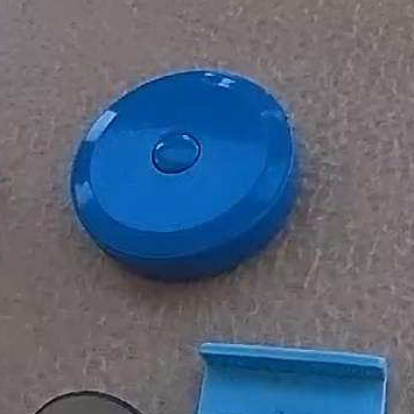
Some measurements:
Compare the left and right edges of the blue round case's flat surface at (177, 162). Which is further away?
left
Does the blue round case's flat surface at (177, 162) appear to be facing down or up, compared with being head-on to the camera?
up
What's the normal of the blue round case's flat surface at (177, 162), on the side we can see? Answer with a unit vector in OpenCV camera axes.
x=-0.23, y=-0.49, z=-0.84
